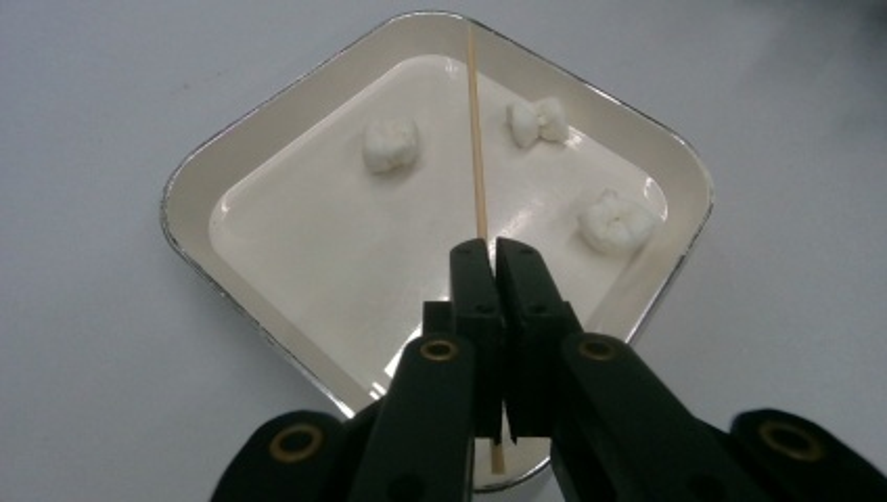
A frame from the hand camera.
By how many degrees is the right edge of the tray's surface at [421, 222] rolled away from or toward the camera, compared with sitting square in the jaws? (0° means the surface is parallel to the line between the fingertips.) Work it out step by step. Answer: Normal (right, down, forward): x=0.05, y=-0.47, z=-0.88
Line between the fingertips: x=1.00, y=0.00, z=0.00
Result: away by 3 degrees
